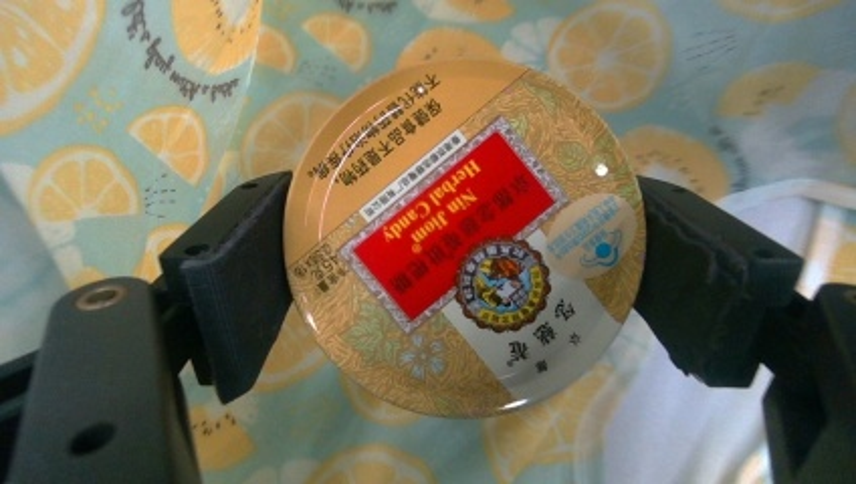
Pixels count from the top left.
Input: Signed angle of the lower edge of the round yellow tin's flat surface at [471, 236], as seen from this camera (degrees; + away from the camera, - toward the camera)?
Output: -1
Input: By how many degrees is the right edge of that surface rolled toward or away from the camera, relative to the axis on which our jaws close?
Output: 0 degrees.
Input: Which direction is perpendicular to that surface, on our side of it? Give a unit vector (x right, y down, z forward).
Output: x=0.00, y=-0.01, z=-1.00
